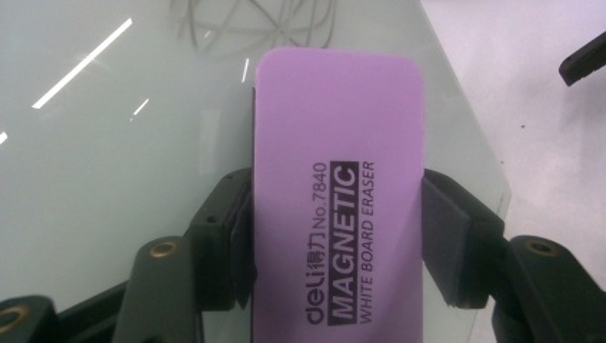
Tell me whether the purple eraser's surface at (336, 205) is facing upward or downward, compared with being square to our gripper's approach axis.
up
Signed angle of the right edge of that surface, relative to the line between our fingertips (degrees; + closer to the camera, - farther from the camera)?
-7
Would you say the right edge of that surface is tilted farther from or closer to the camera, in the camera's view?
farther
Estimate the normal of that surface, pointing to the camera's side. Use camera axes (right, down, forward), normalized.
[0.12, -0.07, -0.99]
